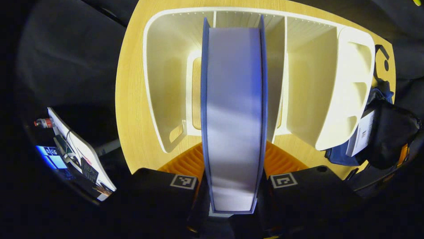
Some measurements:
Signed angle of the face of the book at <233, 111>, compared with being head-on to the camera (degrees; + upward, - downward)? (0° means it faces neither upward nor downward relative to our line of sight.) -8
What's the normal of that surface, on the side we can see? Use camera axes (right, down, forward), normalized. [-0.16, 0.20, -0.97]
